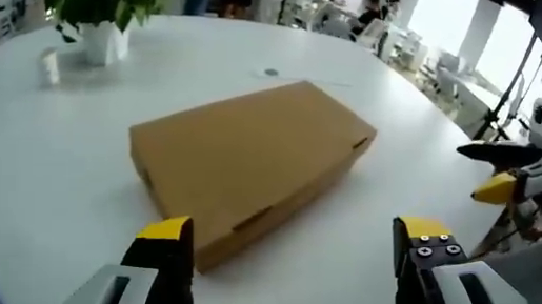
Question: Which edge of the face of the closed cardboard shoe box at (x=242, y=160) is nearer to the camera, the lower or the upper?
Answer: the lower edge

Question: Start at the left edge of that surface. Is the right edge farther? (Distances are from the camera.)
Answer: yes

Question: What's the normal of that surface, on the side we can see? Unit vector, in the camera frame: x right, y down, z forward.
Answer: (0.20, -0.69, -0.70)

